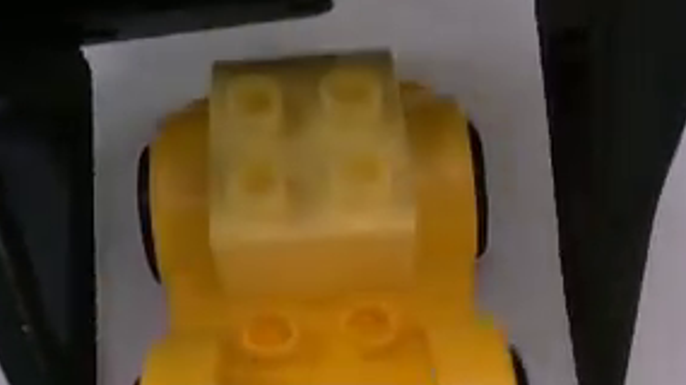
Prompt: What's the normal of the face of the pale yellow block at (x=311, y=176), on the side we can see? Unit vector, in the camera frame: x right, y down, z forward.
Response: [-0.05, -0.51, -0.86]

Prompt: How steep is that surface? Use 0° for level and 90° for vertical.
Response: 6 deg

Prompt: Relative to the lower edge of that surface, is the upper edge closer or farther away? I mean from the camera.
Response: farther away

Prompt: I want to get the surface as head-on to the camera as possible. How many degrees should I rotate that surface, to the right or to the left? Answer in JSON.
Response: {"turn": "right", "degrees": 5}

